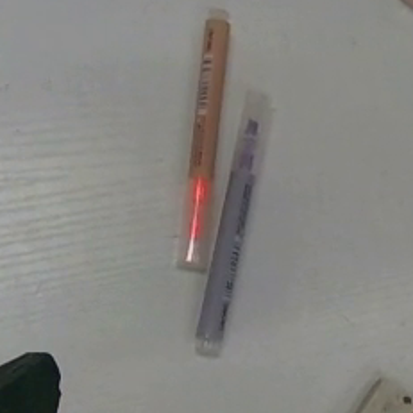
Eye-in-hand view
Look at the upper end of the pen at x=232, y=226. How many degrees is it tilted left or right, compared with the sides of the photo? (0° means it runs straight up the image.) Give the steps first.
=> Ends: upper x=260, y=93; lower x=205, y=355
Result: Right by 12 deg.
